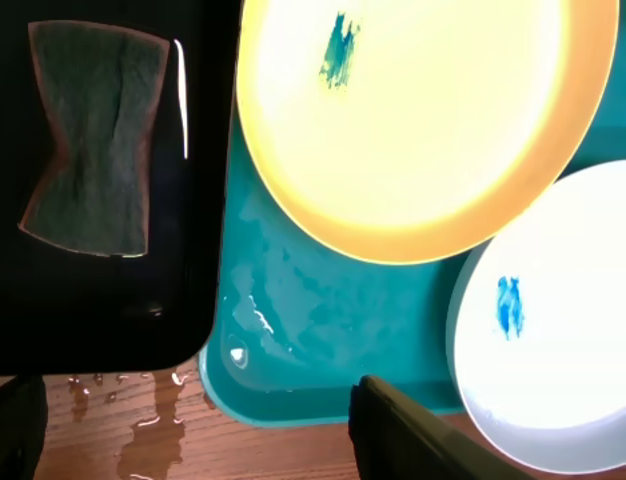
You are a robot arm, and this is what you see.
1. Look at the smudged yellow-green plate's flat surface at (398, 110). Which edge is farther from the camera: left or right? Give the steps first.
Normal (right, down, forward): (0.40, 0.28, -0.87)
Result: right
